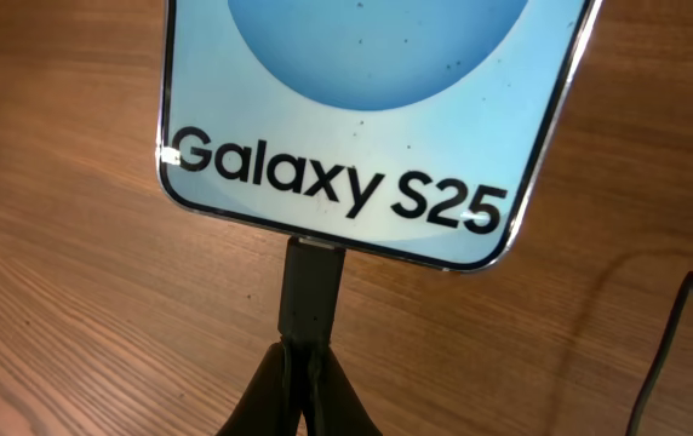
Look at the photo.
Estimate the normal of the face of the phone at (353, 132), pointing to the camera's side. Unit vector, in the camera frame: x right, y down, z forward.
[-0.09, 0.24, -0.97]
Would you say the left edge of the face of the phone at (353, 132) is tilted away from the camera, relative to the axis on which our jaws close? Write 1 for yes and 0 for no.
1
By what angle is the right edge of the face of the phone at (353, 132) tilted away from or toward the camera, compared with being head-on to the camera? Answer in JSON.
{"direction": "toward", "degrees": 4}
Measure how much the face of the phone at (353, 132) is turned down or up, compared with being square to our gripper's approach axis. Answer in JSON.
{"direction": "up", "degrees": 10}
